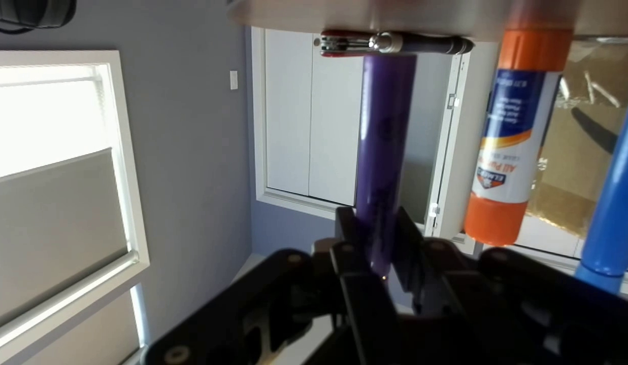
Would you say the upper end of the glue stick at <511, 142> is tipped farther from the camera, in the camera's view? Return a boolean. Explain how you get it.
Ends: upper <536, 29>; lower <489, 244>
Axis, lower to upper (right, down, forward): (0.02, -0.93, -0.35)
Result: false
